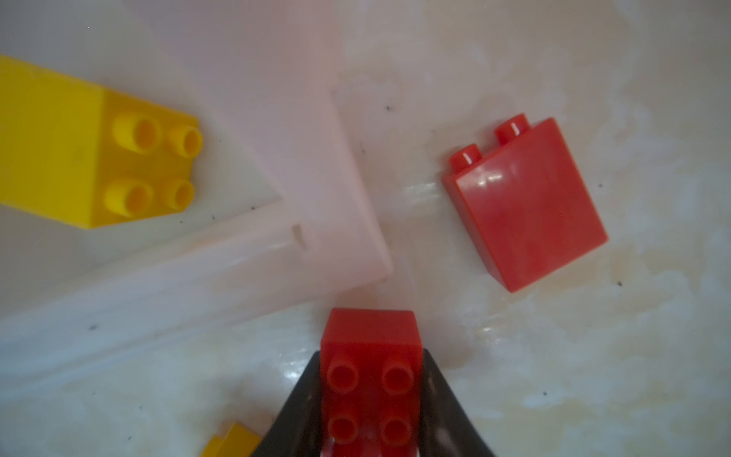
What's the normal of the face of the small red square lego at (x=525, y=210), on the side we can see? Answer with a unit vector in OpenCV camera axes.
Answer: (-0.08, 0.18, -0.98)
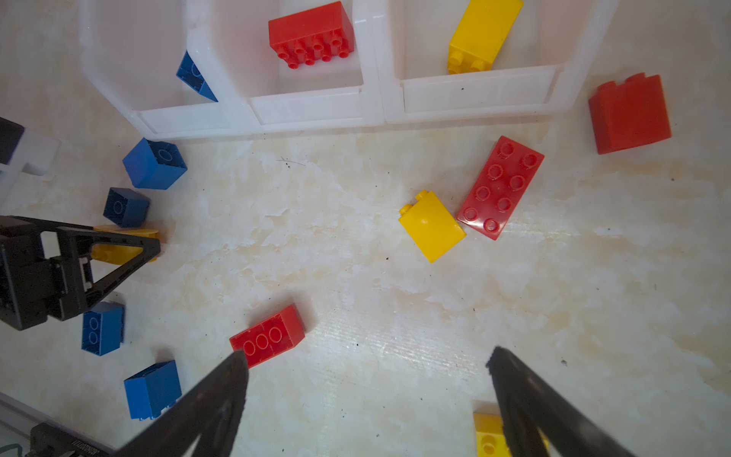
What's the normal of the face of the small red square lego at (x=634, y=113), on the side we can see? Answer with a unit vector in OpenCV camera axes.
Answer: (-0.29, 0.06, -0.95)
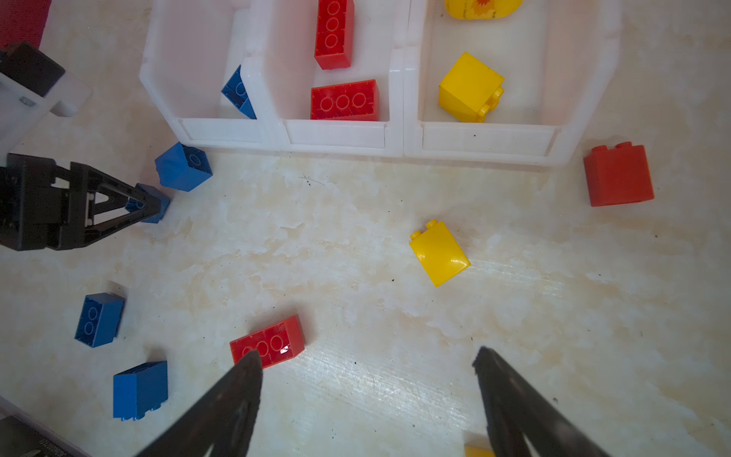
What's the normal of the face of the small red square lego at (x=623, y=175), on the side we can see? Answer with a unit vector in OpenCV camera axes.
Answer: (-0.27, -0.07, -0.96)
